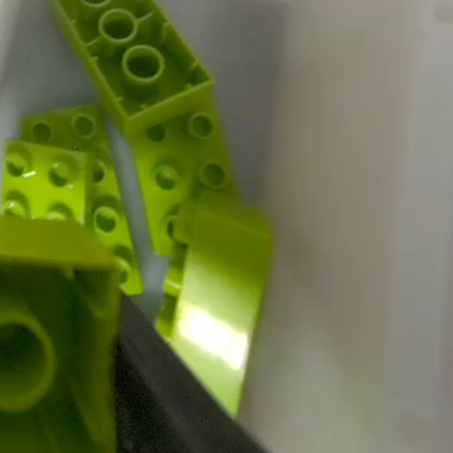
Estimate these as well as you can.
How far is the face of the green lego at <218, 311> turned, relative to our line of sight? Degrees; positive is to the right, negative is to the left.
11
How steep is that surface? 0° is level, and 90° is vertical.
5°.
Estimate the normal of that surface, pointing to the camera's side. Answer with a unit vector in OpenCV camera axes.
[0.22, 0.02, -0.98]
